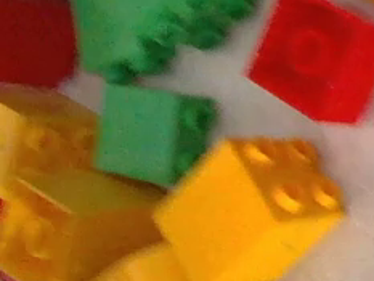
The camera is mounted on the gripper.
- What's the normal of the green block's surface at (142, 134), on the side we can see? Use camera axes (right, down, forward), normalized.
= x=-0.74, y=-0.01, z=-0.67
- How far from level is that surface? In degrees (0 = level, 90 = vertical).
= 1°
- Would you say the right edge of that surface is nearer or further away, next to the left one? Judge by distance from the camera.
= nearer
